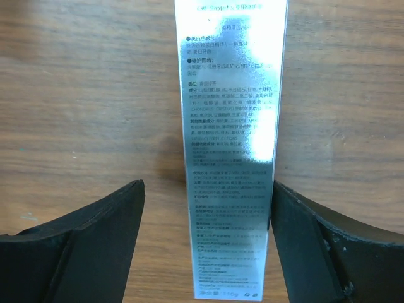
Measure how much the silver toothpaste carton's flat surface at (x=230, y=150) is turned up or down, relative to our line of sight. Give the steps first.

Normal (right, down, forward): x=-0.09, y=0.35, z=-0.93
Result: 20 deg down

